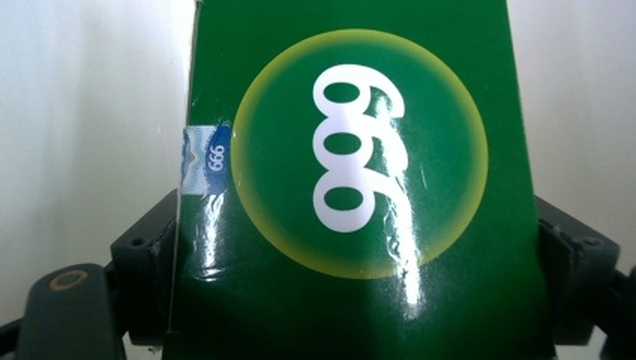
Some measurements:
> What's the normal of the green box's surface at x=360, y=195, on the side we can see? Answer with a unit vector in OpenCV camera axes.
(0.02, -0.15, -0.99)
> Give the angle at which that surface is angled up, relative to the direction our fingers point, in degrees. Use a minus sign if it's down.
27
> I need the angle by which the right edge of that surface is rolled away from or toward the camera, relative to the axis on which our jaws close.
0 degrees
